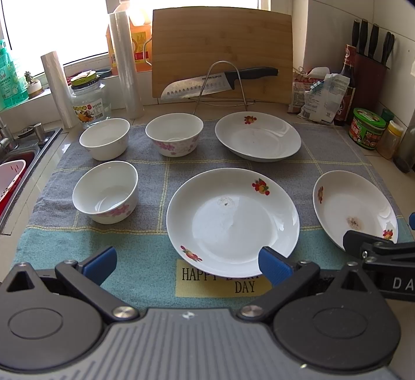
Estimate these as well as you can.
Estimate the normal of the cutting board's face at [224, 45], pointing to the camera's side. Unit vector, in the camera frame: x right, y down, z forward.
(-0.05, 0.43, -0.90)
